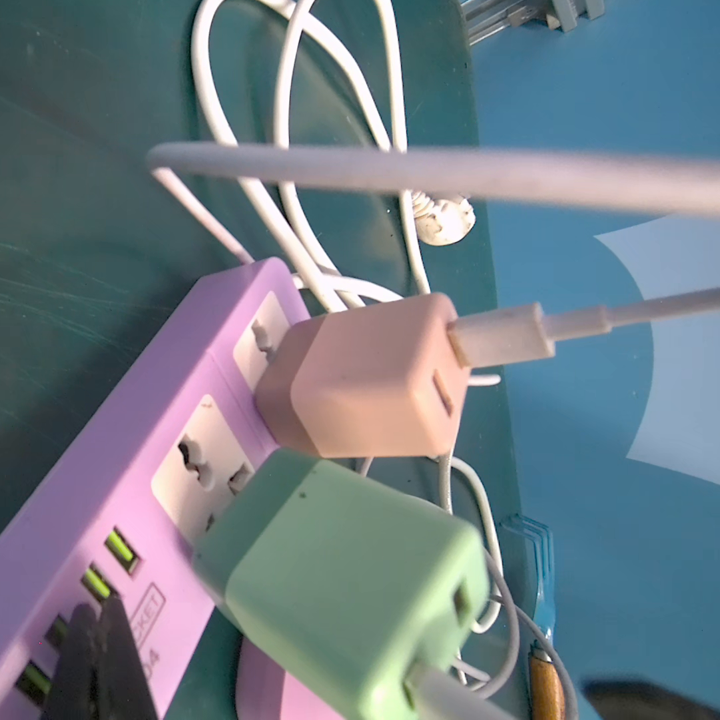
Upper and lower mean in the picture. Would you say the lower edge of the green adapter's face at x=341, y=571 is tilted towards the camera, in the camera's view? yes
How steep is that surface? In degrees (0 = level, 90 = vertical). 80°
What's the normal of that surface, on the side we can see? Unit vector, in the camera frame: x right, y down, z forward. x=-0.14, y=-0.73, z=-0.67
